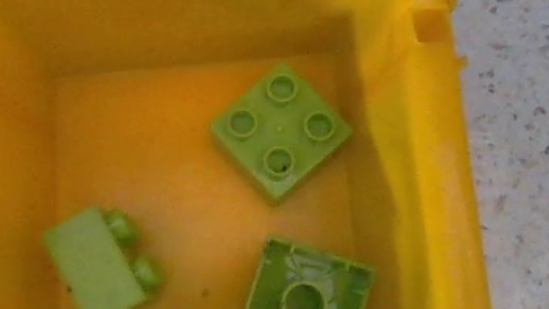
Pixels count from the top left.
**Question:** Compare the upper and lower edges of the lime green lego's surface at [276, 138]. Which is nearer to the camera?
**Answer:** Lower.

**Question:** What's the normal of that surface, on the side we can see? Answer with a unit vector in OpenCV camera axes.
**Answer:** x=0.02, y=-0.17, z=-0.99

